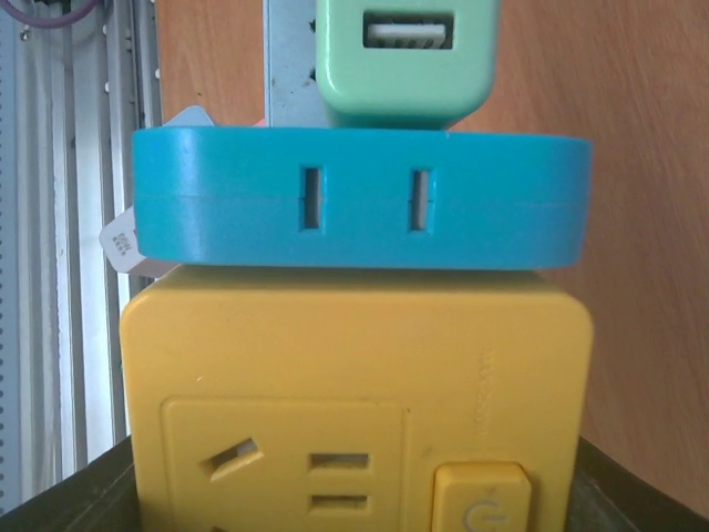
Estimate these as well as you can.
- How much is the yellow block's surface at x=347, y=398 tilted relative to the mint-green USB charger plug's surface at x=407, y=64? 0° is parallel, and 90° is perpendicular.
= 0 deg.
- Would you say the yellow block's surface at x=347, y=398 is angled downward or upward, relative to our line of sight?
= Downward.
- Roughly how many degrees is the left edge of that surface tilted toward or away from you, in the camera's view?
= 1 deg toward me.
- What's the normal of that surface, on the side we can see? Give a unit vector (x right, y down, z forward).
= [0.02, 0.20, -0.98]
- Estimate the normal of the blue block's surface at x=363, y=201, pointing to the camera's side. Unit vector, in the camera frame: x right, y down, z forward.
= [0.03, 0.19, -0.98]
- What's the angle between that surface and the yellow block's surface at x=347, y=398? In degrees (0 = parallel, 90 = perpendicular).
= 1 deg.
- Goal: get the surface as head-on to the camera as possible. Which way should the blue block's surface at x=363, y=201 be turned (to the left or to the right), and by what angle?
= Turn it 3 deg to the left.
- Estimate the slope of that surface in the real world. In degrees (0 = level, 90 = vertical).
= 22 deg.
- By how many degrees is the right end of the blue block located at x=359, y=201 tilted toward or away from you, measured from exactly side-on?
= 3 deg away from me.
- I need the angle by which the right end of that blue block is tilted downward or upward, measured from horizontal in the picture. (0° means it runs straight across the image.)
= 1 deg upward.
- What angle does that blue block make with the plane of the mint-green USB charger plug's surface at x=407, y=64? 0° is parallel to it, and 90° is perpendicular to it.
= 0 deg.
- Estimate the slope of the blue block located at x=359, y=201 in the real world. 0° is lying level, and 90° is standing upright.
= 10 deg.
